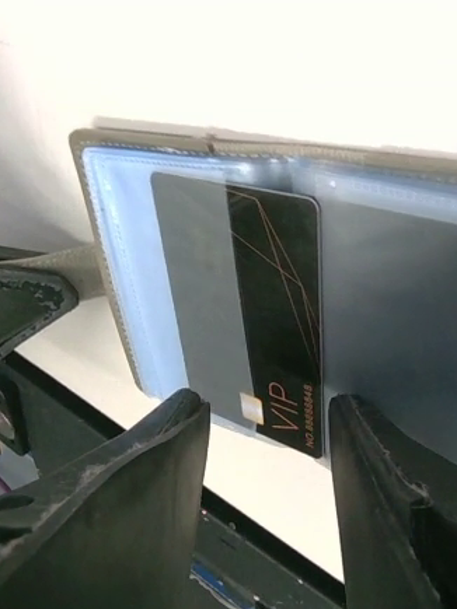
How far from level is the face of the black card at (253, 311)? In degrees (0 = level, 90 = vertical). 1 degree.
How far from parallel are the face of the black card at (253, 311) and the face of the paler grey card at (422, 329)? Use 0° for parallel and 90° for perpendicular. 2 degrees.
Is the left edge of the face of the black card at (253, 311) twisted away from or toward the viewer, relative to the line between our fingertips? Away.
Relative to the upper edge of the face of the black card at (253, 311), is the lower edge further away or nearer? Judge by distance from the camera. Further away.
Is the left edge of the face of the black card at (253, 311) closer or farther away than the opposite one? Farther away.
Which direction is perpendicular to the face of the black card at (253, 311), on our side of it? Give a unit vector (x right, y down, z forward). [-0.62, 0.45, -0.65]
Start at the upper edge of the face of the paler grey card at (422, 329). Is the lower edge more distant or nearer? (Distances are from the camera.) More distant.
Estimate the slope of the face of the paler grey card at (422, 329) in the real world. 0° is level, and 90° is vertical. 2 degrees.
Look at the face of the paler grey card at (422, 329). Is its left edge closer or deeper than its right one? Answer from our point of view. Deeper.
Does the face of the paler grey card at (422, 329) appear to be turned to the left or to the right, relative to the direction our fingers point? Left.
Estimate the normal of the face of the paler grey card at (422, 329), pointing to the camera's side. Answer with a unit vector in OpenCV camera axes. [-0.63, 0.42, -0.65]
